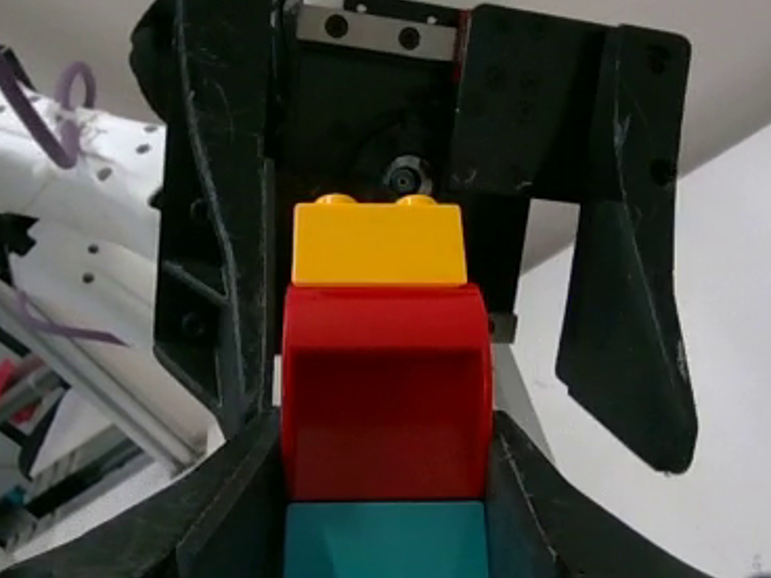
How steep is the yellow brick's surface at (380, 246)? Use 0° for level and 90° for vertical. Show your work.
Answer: Normal (right, down, forward): (0.00, -0.75, -0.66)
Up: (-0.55, -0.71, -0.43)
Result: 35°
